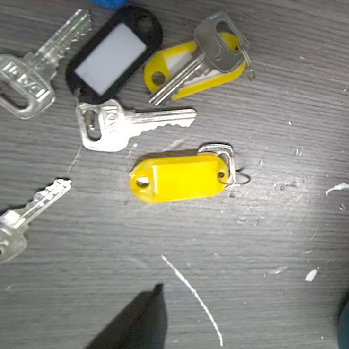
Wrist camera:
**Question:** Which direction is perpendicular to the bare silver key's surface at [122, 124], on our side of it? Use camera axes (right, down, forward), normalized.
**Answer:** x=0.03, y=0.41, z=-0.91

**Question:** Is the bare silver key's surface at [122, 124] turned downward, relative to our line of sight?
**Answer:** Yes.

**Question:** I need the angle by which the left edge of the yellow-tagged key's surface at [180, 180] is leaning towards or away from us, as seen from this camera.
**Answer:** 0 deg.

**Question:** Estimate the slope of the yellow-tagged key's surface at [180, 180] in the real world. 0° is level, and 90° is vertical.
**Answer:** 1 deg.

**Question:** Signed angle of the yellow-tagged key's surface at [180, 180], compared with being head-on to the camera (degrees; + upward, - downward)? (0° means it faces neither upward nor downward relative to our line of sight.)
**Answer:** -24

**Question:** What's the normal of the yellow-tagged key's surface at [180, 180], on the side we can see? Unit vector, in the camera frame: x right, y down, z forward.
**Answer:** x=-0.02, y=0.40, z=-0.92

